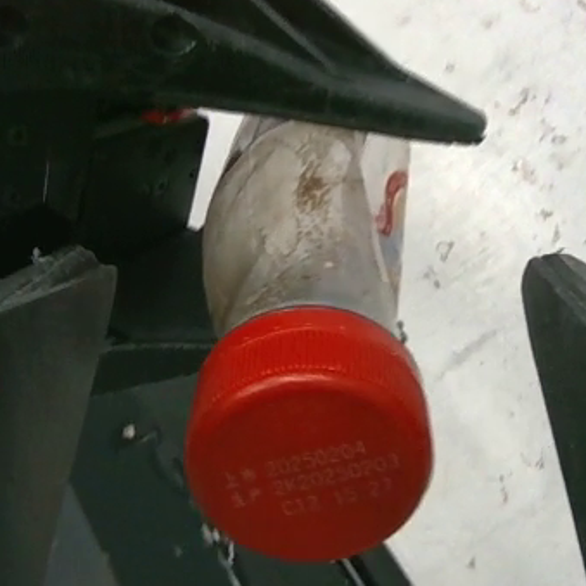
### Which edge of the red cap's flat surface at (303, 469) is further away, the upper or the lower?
Lower.

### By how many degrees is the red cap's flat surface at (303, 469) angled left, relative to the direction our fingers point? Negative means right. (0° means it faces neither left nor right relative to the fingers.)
1

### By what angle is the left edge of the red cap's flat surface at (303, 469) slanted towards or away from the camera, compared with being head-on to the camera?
3° away.

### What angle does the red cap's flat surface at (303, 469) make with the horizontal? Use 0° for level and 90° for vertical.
43°.

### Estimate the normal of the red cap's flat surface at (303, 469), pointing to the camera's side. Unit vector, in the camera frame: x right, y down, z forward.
[-0.05, 0.47, -0.88]

